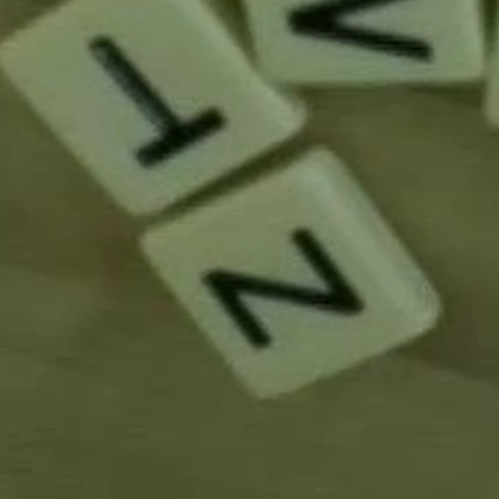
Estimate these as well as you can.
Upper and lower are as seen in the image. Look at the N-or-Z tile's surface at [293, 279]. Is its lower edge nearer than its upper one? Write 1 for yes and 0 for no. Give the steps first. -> Normal (right, down, forward): (-0.37, 0.52, -0.77)
Result: 0
